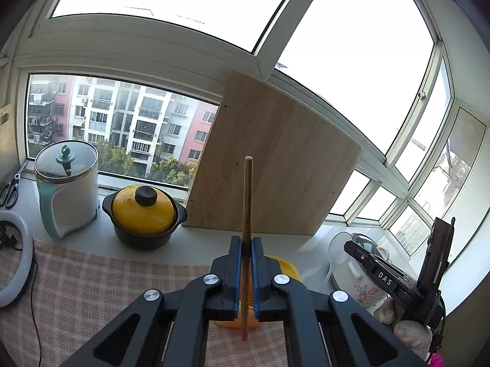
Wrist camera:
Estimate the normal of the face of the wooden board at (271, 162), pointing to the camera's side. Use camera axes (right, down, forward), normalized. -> (0.35, 0.47, -0.81)
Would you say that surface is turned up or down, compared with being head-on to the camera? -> Down
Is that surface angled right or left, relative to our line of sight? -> Right
